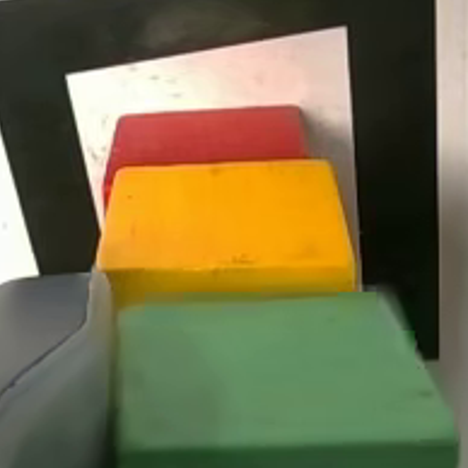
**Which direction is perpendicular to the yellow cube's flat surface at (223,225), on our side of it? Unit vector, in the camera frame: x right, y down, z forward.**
x=-0.01, y=-0.88, z=-0.47

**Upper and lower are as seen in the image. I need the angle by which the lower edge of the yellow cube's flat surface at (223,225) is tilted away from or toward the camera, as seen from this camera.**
toward by 62°

